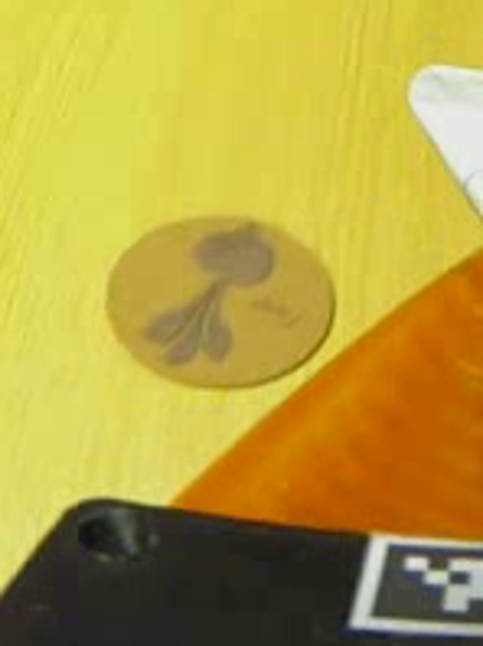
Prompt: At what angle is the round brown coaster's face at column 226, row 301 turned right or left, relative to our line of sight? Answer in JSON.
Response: {"direction": "left", "degrees": 9}

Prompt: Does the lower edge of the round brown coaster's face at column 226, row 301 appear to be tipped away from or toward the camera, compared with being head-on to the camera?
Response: toward

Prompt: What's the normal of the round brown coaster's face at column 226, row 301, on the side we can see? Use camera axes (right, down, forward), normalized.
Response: [-0.13, -0.45, -0.88]

